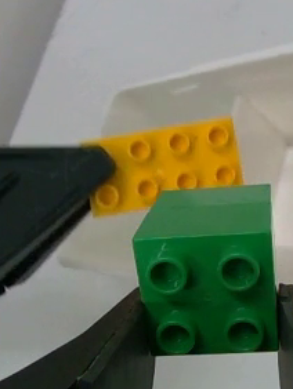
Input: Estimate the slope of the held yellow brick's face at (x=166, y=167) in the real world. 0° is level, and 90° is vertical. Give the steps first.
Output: Normal (right, down, forward): x=-0.03, y=-0.03, z=-1.00
Up: x=-0.73, y=-0.37, z=-0.58
Result: 53°
